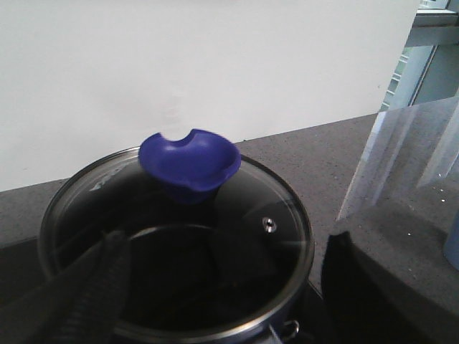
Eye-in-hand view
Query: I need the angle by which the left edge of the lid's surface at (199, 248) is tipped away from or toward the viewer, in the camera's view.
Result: toward the viewer by 2 deg
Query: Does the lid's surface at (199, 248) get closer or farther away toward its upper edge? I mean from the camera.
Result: farther away
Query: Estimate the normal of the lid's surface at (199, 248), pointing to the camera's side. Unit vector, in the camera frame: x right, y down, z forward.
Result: (0.08, -0.81, -0.58)
